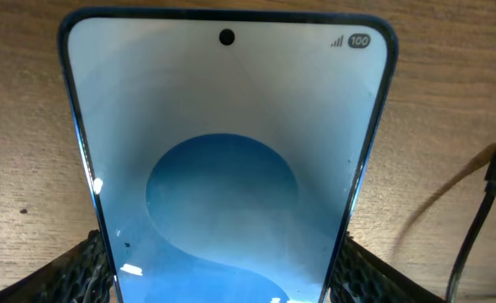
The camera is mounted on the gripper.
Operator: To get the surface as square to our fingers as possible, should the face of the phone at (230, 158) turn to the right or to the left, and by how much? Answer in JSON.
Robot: {"turn": "right", "degrees": 1}
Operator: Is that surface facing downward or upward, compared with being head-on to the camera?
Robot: down
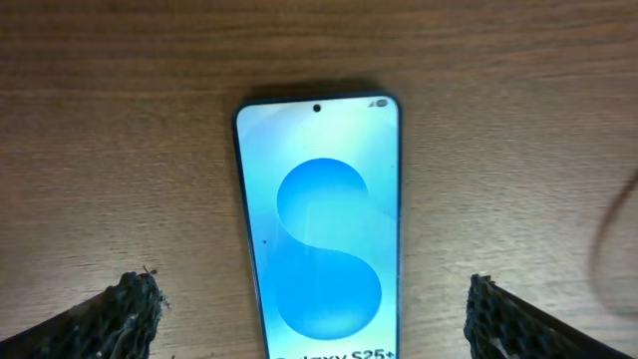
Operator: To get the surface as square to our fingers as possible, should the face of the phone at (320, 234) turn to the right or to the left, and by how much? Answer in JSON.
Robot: {"turn": "left", "degrees": 3}
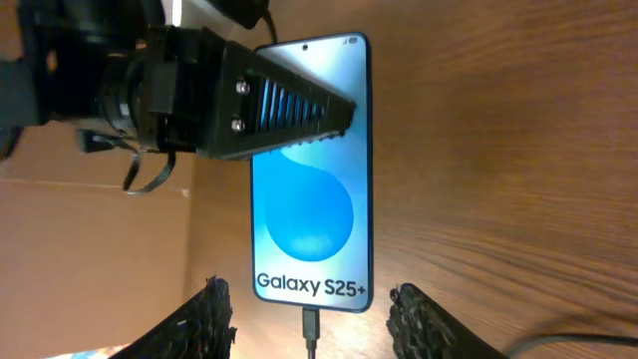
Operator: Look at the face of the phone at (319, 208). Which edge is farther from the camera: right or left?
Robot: left
